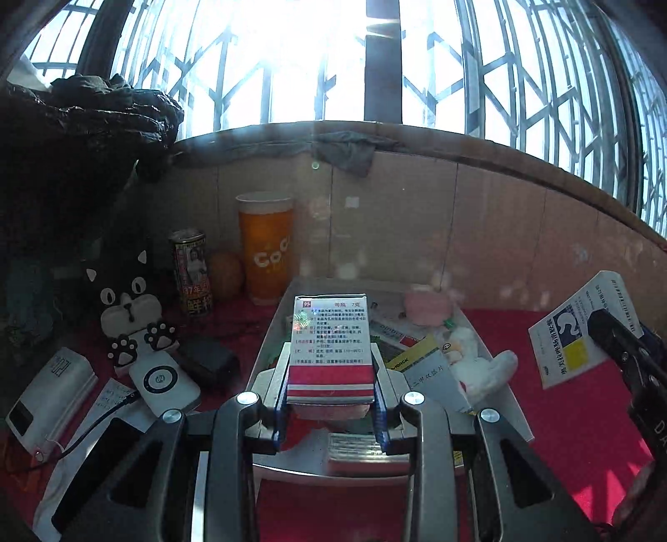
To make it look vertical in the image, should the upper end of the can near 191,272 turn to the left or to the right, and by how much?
Turn it right by 8 degrees.

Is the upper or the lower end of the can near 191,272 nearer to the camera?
Upper.

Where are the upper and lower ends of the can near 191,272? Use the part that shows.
186,228 and 198,316

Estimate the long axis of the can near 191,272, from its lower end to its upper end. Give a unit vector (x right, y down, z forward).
(0.08, -0.93, -0.37)

